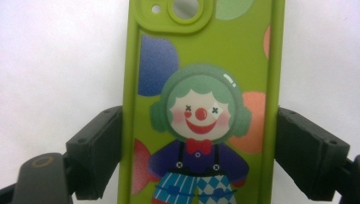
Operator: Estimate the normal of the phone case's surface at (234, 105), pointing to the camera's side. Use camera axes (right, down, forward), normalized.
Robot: x=-0.02, y=-0.01, z=-1.00
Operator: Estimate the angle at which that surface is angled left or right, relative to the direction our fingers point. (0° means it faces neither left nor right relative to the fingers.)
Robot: 2 degrees left
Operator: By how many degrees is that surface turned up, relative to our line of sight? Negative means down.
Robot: -1
